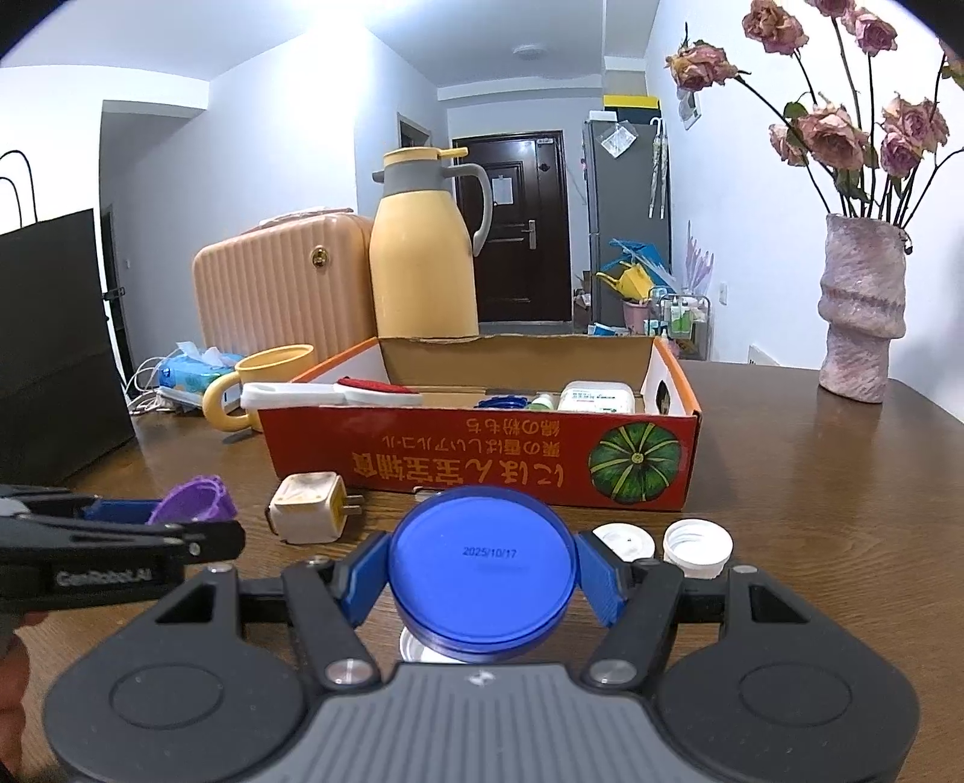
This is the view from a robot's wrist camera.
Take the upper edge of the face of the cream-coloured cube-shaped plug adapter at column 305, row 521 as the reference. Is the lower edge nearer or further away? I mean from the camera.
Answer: Further away.
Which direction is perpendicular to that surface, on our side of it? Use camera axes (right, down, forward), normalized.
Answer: (0.08, 0.29, -0.95)
